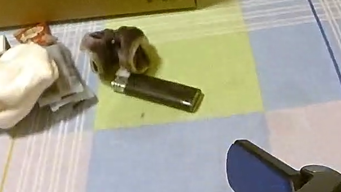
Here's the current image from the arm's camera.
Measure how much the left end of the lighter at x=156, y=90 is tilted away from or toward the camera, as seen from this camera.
away by 22 degrees

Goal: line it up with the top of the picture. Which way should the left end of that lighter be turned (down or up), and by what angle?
turn it down by 15 degrees

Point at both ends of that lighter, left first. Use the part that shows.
x=112, y=79 and x=201, y=102

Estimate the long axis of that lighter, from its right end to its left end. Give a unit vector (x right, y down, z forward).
x=-0.91, y=-0.24, z=0.35

